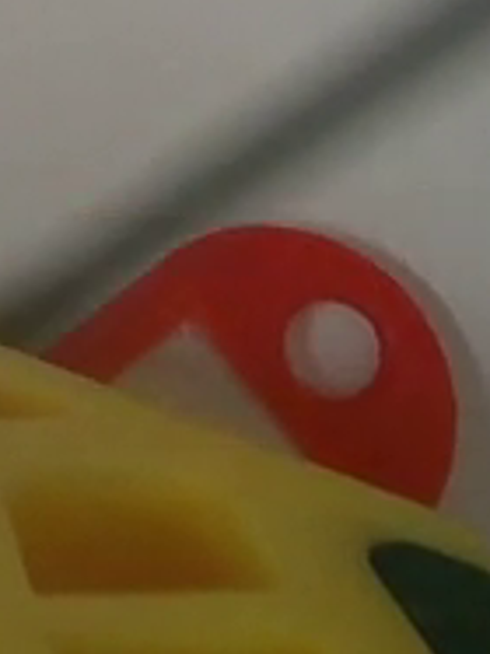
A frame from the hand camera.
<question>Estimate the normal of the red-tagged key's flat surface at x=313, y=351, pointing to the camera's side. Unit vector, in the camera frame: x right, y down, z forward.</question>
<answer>(0.08, 0.05, -1.00)</answer>
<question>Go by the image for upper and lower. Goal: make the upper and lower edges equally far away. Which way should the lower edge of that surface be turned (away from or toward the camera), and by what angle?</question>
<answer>turn it 4 deg toward the camera</answer>
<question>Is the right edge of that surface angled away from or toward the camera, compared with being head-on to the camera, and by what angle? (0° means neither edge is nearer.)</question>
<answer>7 deg away</answer>
